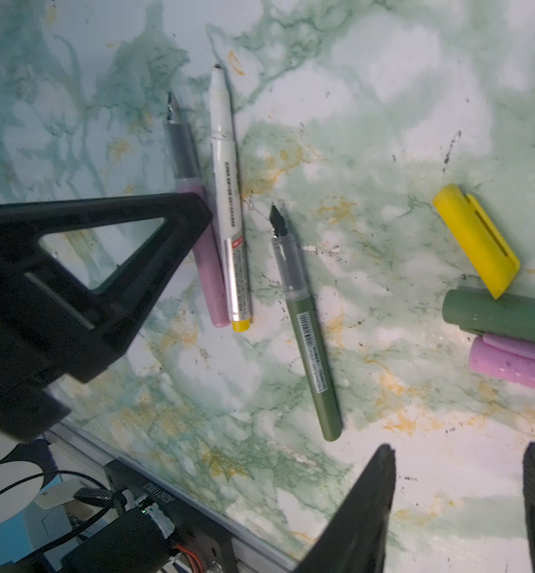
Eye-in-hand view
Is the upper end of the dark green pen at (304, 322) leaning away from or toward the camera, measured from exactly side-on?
toward the camera
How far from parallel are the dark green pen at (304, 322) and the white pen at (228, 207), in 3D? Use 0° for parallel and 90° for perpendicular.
18°
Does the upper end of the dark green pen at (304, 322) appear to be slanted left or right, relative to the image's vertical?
left
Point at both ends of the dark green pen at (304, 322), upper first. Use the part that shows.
(274, 204) and (334, 440)
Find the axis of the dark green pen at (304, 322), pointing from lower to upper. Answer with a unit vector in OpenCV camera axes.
(-0.25, -0.96, -0.12)
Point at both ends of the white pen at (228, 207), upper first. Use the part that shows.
(214, 63) and (241, 331)
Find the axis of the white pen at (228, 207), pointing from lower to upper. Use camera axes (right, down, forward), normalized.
(-0.06, -0.93, -0.37)
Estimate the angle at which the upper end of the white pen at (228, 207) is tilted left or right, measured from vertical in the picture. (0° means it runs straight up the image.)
6° left
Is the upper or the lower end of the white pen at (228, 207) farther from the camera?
the lower end
